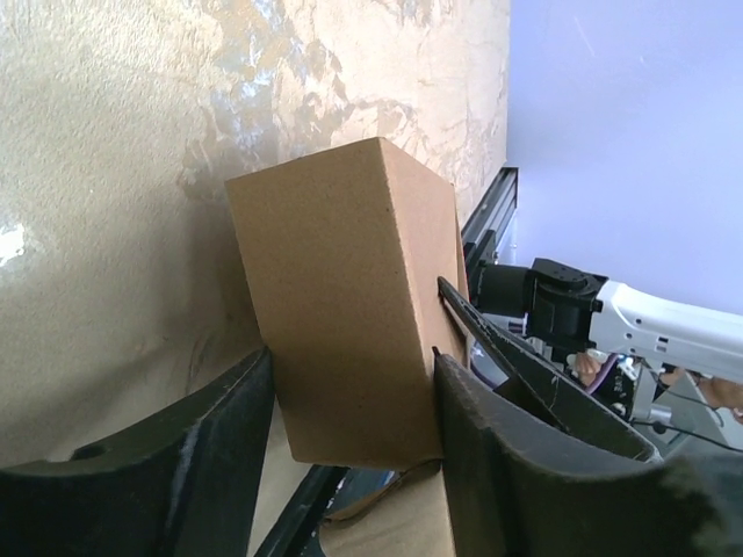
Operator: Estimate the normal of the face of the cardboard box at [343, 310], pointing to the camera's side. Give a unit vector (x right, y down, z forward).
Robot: x=-0.28, y=0.15, z=-0.95
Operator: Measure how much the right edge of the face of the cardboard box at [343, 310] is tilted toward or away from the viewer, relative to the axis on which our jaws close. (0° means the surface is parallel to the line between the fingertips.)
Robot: toward the viewer by 16 degrees
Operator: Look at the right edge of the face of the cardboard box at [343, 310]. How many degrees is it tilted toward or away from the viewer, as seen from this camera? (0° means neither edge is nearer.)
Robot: toward the viewer by 20 degrees
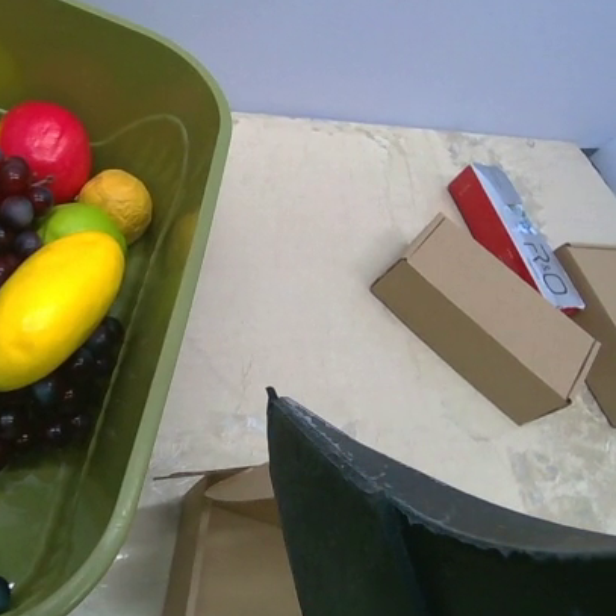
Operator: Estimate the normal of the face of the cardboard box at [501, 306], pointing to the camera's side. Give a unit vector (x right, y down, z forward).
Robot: x=0.46, y=-0.50, z=-0.73
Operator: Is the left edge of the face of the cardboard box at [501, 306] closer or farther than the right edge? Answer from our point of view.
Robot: closer
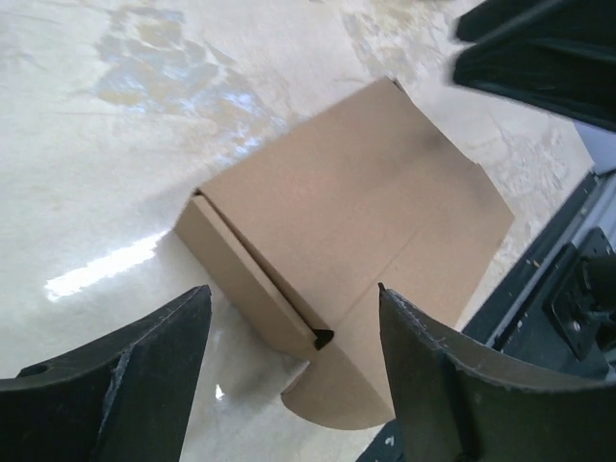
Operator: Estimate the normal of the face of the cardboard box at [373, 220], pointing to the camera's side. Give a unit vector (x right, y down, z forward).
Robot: x=0.41, y=-0.40, z=-0.82
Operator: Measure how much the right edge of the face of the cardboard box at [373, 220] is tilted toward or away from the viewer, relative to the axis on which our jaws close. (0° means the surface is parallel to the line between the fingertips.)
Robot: away from the viewer by 24 degrees
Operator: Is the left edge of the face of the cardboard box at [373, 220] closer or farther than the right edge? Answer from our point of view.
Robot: closer
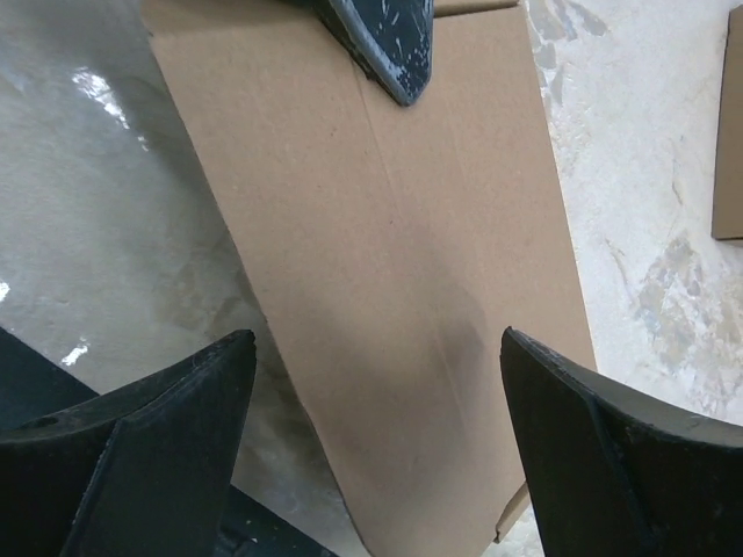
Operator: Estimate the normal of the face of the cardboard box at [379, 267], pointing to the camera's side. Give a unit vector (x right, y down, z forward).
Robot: x=0.59, y=0.06, z=-0.80
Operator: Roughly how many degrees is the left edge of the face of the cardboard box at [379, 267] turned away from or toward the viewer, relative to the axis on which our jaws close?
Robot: toward the viewer by 38 degrees
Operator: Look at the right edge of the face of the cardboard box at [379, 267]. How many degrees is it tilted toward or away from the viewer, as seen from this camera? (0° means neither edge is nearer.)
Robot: away from the viewer by 37 degrees
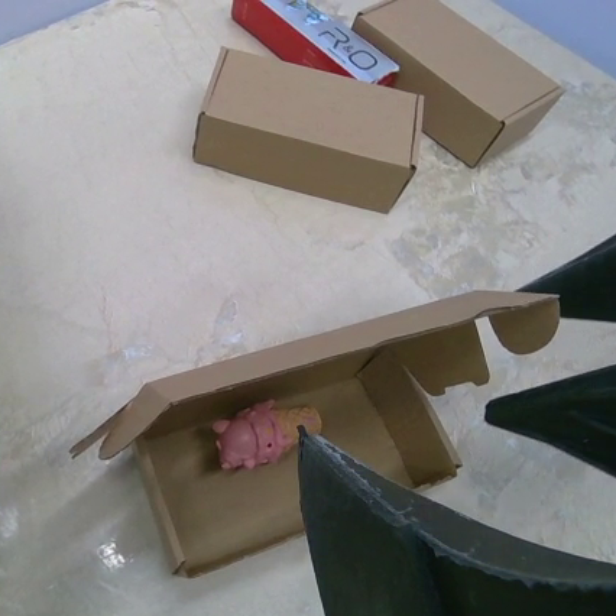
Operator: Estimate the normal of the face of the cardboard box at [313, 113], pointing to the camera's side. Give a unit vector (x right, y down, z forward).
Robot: x=0.27, y=-0.50, z=-0.82
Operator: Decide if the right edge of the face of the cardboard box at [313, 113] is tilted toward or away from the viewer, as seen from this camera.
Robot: away from the viewer
